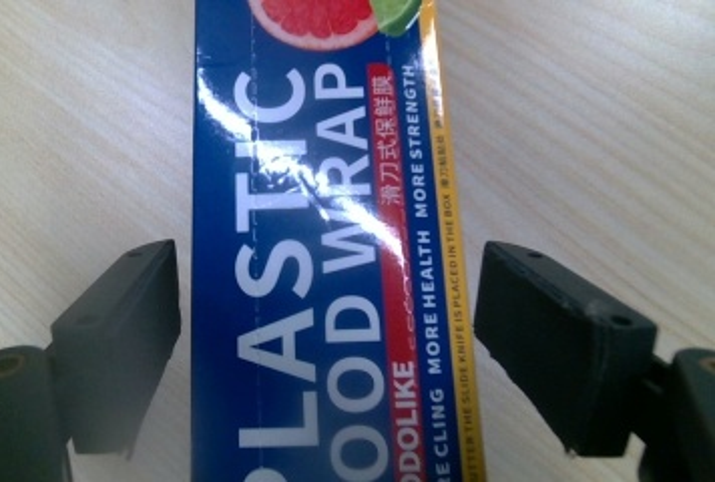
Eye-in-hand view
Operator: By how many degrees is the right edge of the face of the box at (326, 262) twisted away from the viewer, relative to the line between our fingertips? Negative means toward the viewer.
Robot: -1
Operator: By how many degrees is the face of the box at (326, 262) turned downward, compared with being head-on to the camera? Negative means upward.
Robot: -7
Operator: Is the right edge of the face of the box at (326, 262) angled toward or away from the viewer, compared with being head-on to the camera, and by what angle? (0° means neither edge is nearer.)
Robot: 4° away
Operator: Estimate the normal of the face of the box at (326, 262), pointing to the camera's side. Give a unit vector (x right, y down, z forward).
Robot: (0.14, -0.18, -0.97)
